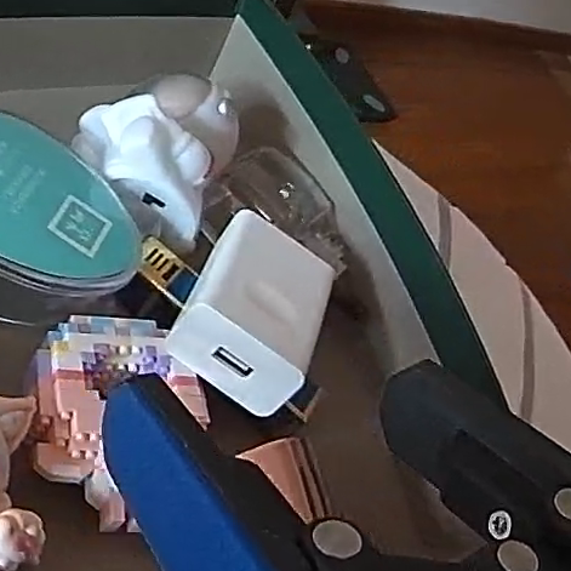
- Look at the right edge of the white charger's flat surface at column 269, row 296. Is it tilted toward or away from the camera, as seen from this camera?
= Away
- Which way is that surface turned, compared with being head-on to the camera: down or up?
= Up
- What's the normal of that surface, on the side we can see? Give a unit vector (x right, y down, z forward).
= [0.53, -0.57, -0.62]
